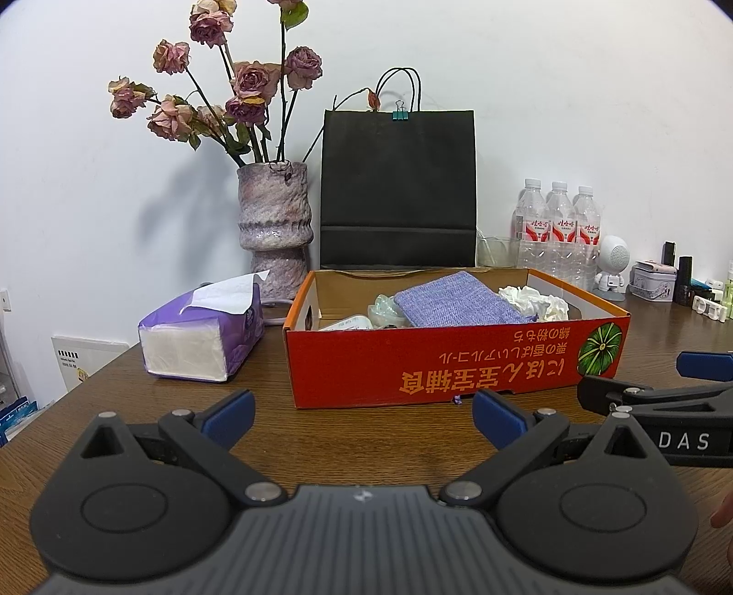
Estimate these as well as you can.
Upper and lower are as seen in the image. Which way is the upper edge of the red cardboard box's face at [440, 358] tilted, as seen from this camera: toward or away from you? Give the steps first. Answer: Normal (right, down, forward): (0.06, 0.31, -0.95)
Result: toward
